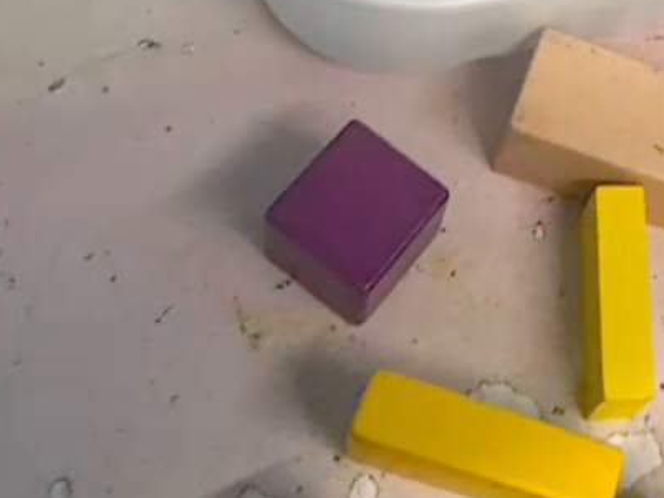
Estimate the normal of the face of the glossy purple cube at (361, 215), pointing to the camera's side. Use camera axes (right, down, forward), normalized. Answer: (0.03, -0.25, -0.97)
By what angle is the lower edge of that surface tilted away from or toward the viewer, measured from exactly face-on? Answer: 16° toward.
